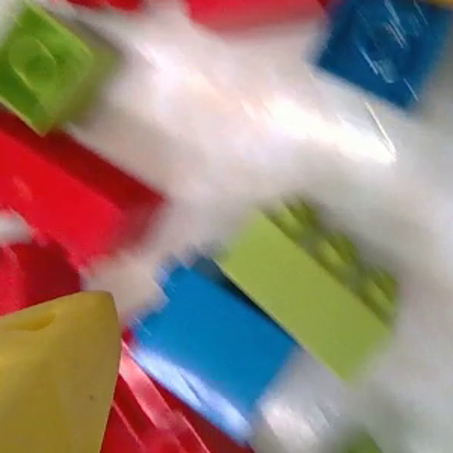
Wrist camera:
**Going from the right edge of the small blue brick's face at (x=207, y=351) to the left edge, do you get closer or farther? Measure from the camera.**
Farther.

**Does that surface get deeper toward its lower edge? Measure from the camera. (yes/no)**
Yes.

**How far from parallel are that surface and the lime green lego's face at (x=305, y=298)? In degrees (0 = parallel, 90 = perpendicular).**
1°.

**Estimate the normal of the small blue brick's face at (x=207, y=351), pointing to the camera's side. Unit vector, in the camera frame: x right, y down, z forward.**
(-0.29, 0.12, -0.95)

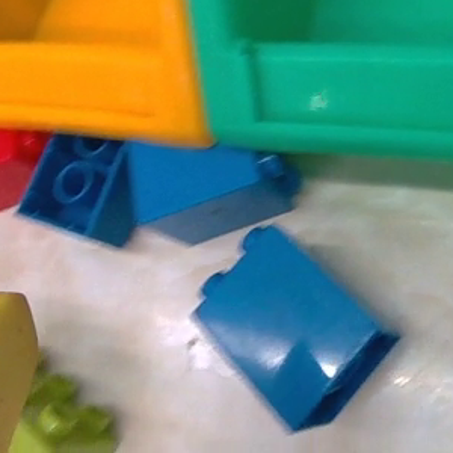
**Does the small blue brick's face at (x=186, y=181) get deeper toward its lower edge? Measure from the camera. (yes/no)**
No.

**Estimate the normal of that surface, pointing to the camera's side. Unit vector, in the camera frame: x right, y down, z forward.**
(-0.40, -0.18, -0.90)

